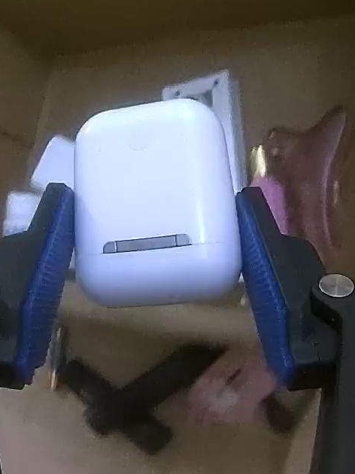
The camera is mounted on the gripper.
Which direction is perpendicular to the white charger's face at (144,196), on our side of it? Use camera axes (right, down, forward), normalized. x=-0.23, y=-0.20, z=-0.95
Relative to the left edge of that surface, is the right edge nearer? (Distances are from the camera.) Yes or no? Yes.
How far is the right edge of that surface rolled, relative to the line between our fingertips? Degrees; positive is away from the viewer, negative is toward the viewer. -16
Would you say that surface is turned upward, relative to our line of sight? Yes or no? Yes.
